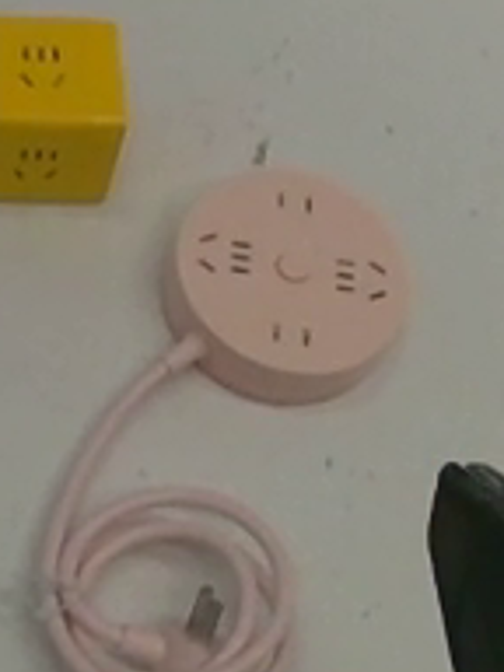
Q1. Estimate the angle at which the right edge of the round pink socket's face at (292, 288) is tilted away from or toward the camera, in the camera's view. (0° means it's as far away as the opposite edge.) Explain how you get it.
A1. Normal (right, down, forward): [0.23, -0.46, -0.86]
Result: Away by 17 degrees

